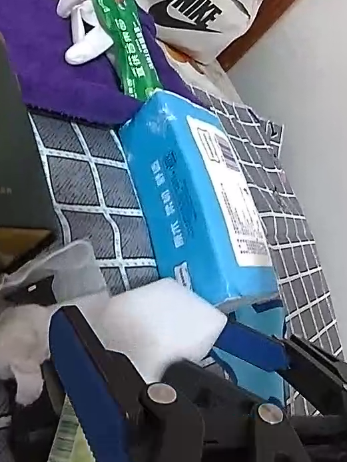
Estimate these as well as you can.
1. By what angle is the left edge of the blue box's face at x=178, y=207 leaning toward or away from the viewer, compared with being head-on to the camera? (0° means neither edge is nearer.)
41 degrees away from the viewer
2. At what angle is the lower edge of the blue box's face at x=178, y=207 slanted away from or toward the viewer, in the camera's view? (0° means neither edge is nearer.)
5 degrees toward the viewer
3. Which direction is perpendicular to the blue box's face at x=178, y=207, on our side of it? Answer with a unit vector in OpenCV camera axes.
[-0.66, -0.04, -0.75]
